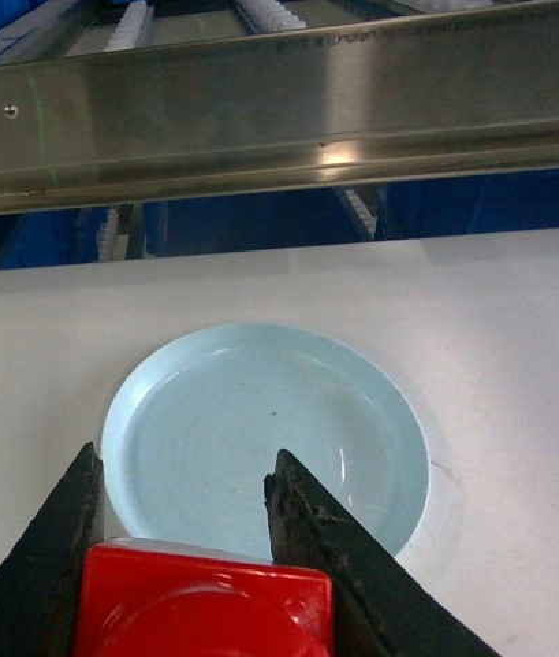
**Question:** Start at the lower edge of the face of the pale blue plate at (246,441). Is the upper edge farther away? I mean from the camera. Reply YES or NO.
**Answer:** YES

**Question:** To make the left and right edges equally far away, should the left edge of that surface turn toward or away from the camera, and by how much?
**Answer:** Turn it 3 deg away from the camera.

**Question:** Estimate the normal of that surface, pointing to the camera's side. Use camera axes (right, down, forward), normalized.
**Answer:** [0.07, -0.69, -0.72]

